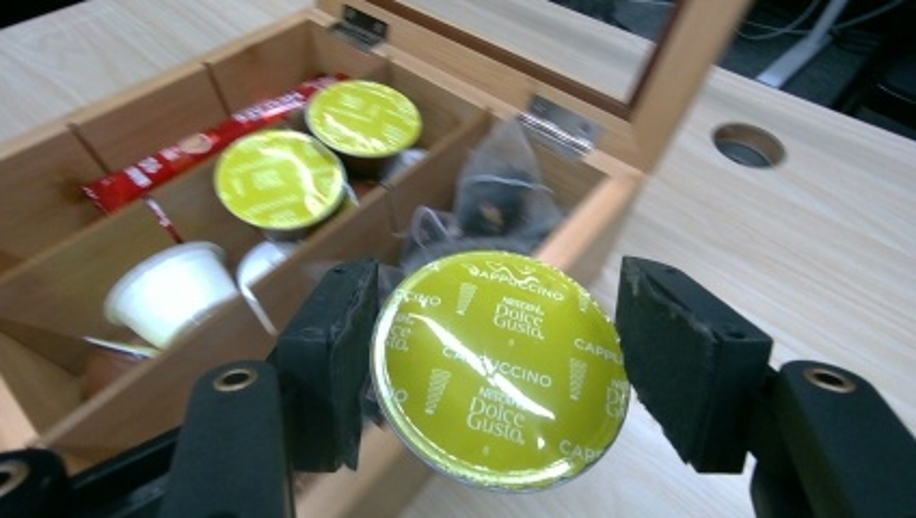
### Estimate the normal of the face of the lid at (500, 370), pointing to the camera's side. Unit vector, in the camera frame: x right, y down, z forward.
(0.08, -0.55, -0.83)

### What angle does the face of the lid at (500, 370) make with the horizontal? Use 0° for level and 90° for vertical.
5°.

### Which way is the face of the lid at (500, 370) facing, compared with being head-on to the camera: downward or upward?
Up.

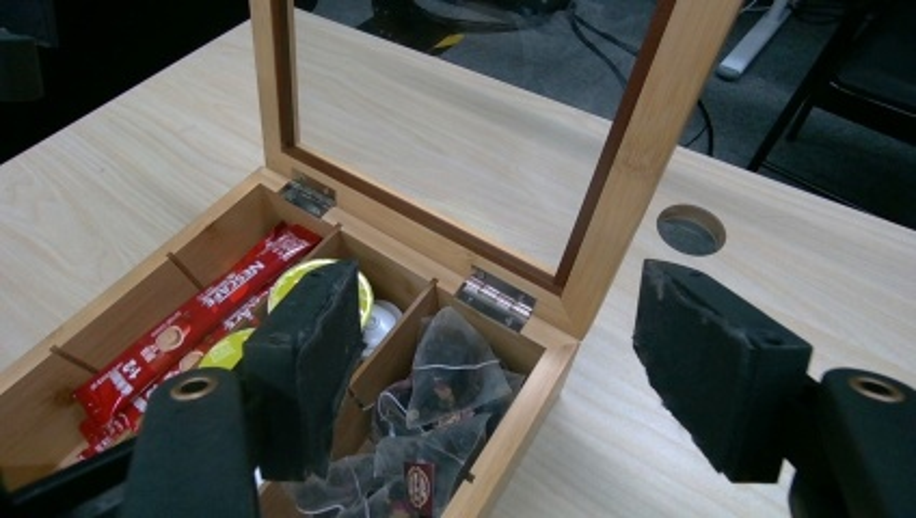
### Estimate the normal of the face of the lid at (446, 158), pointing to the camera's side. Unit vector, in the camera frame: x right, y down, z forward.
(-0.50, 0.38, -0.78)

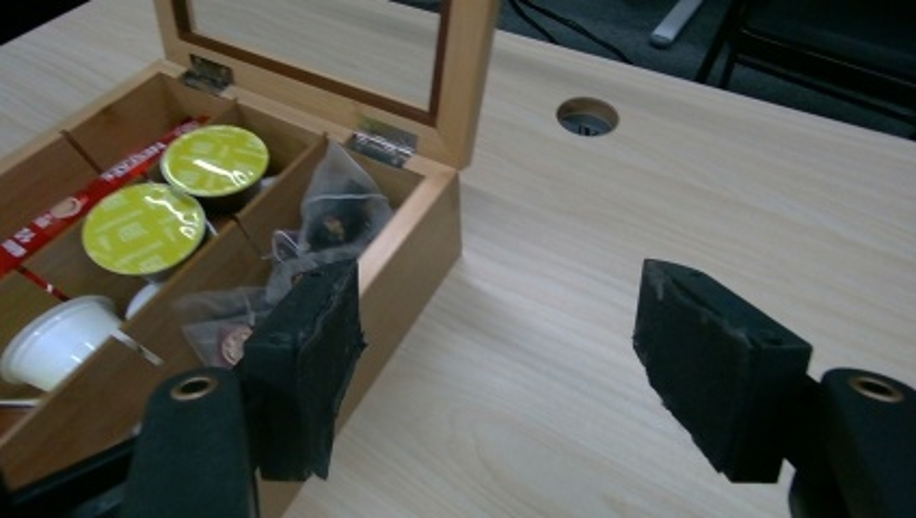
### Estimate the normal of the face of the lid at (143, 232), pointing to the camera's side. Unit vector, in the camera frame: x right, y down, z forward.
(0.21, -0.47, -0.86)

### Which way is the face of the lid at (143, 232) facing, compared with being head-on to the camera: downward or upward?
Up.

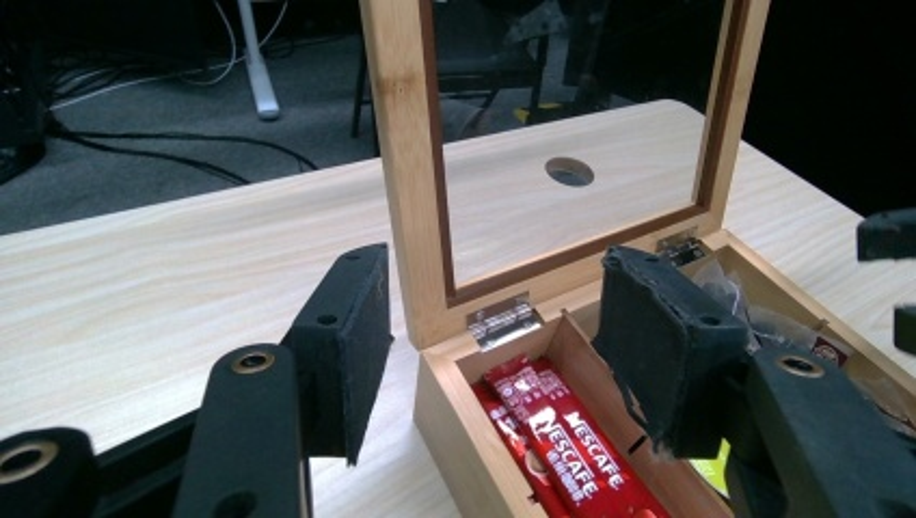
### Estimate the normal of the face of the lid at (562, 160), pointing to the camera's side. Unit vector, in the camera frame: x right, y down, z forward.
(0.52, 0.36, -0.77)

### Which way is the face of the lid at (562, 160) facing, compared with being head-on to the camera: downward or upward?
Down.

